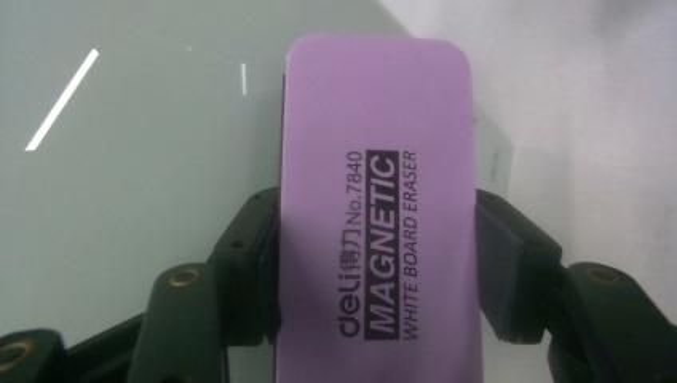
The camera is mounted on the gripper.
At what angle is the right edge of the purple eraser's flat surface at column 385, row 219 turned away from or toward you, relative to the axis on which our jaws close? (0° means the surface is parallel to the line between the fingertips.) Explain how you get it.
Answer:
Normal (right, down, forward): x=0.07, y=-0.17, z=-0.98
Line between the fingertips: x=1.00, y=0.00, z=0.00
Result: Away from me by 4 degrees
